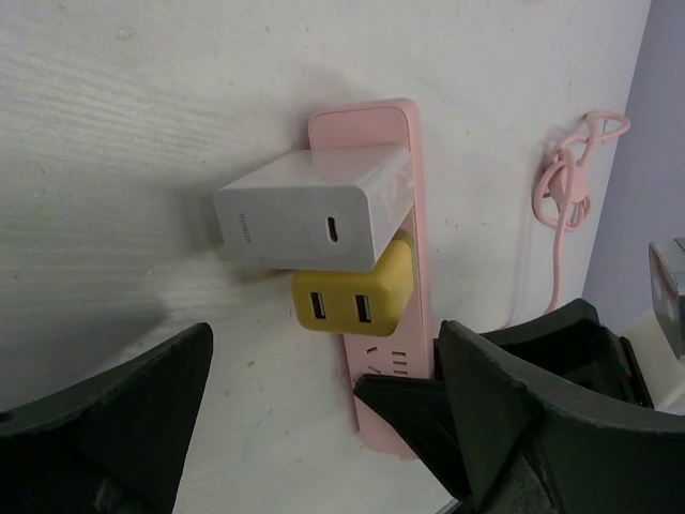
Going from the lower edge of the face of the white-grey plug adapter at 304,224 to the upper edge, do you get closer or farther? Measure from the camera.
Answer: closer
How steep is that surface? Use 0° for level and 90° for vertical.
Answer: 65 degrees
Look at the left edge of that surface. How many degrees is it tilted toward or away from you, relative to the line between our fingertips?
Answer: away by 19 degrees
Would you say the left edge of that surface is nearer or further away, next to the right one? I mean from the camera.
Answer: further away
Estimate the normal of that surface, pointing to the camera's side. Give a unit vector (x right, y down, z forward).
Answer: (-0.32, 0.42, -0.85)
